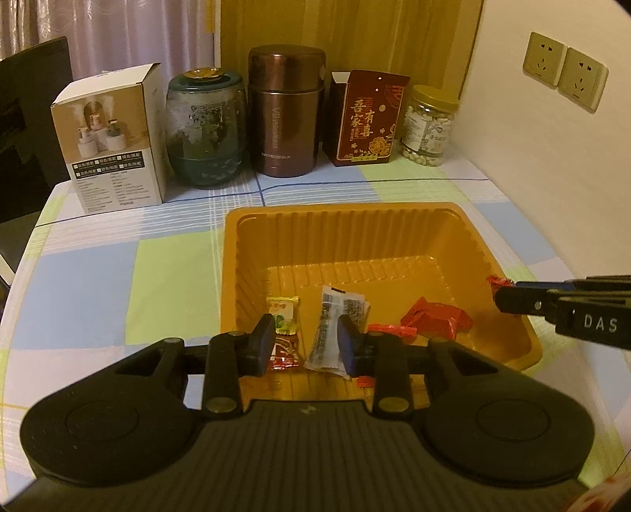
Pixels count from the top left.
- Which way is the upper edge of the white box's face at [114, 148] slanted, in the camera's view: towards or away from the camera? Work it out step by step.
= Normal (right, down, forward): x=0.28, y=0.73, z=-0.62
Result: Towards the camera.
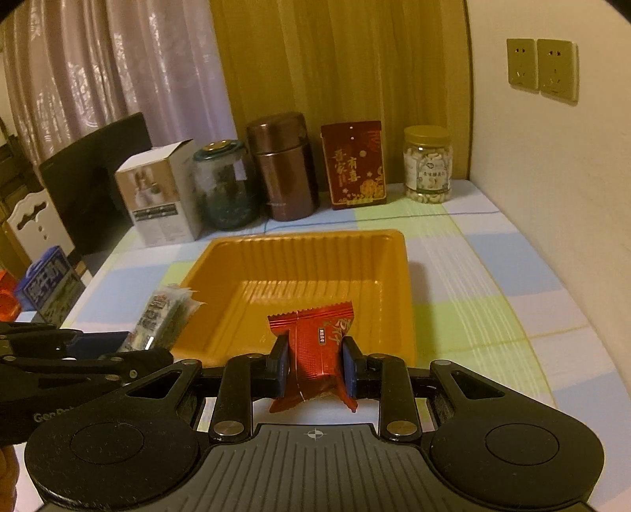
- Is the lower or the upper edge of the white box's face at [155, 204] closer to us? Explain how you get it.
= Normal (right, down, forward): x=-0.02, y=0.59, z=-0.81
Result: The upper edge.
